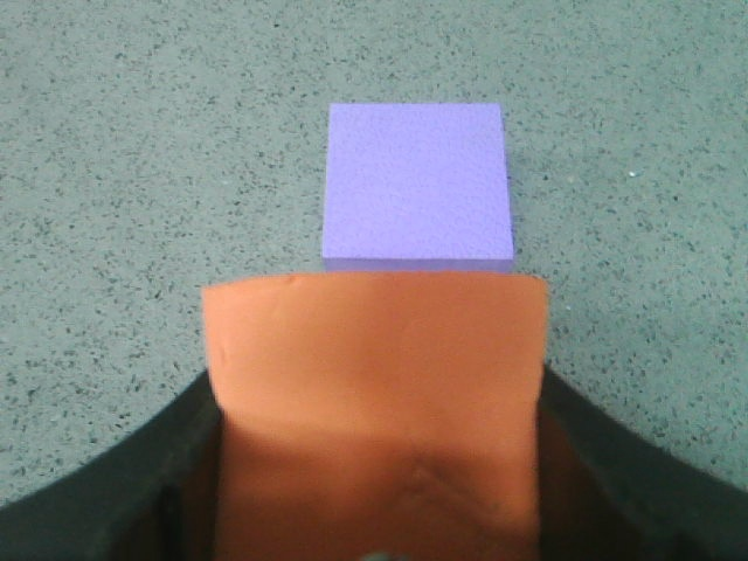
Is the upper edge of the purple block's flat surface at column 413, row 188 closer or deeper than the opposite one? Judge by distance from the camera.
Deeper
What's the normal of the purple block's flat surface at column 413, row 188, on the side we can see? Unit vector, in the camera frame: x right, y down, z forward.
(-0.03, -0.39, -0.92)
